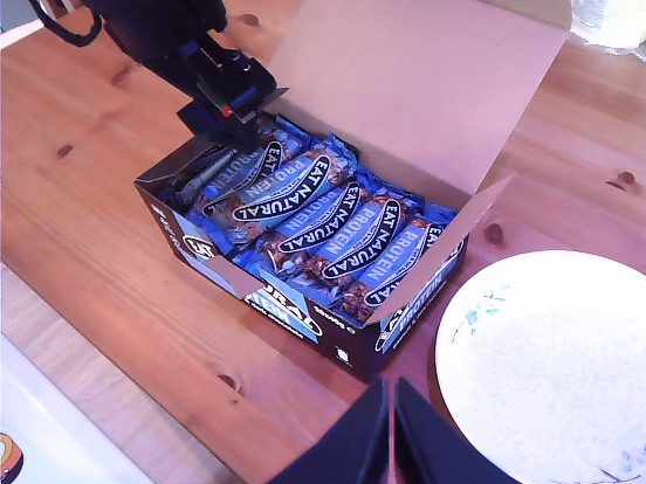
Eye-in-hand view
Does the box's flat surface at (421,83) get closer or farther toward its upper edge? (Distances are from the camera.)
farther
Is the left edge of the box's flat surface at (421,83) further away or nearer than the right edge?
further away
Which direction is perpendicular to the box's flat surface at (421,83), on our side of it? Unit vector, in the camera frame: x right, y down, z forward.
x=-0.45, y=-0.20, z=-0.87
